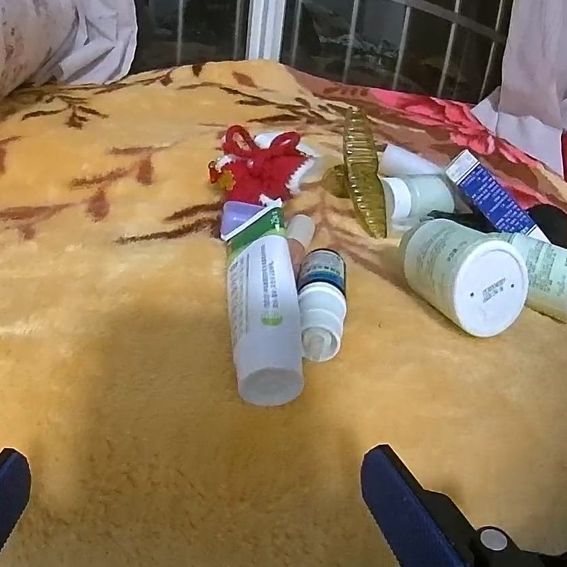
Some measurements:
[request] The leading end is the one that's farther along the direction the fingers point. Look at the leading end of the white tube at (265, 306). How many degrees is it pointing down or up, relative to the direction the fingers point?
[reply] up by 31°
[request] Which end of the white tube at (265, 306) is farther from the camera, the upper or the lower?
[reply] the upper end
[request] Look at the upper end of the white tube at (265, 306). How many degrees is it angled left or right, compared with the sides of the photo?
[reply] left by 4°
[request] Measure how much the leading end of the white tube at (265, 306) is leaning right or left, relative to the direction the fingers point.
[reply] right by 5°
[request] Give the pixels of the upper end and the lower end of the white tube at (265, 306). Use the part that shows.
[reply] (256, 206) and (270, 406)
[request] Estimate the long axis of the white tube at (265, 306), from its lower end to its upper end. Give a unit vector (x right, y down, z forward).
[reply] [-0.08, -0.62, 0.78]
